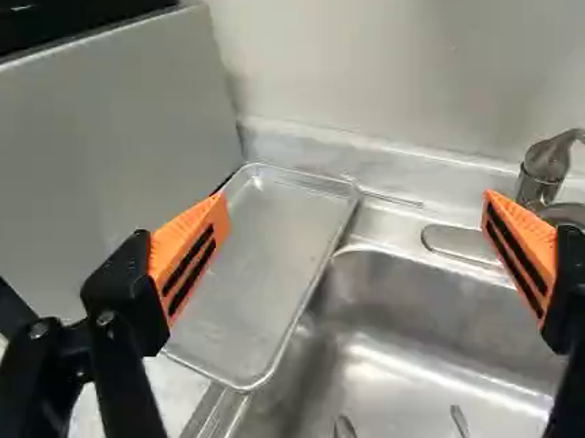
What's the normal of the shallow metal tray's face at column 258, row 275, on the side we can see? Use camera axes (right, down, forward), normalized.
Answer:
[-0.13, -0.69, -0.72]
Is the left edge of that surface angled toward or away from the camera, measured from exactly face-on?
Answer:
away from the camera
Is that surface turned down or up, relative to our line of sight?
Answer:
up
